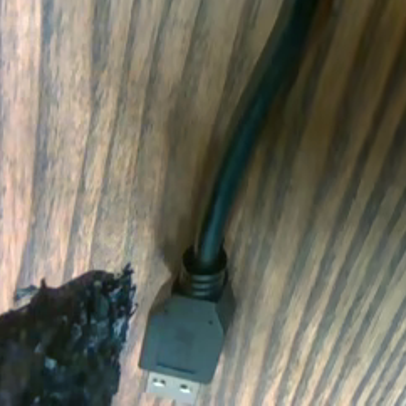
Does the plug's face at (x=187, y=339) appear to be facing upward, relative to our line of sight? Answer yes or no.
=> No.
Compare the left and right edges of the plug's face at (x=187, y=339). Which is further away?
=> The left edge.
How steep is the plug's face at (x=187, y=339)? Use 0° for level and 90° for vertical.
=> 11 degrees.
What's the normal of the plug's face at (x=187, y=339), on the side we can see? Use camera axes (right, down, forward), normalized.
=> (-0.28, 0.57, -0.77)
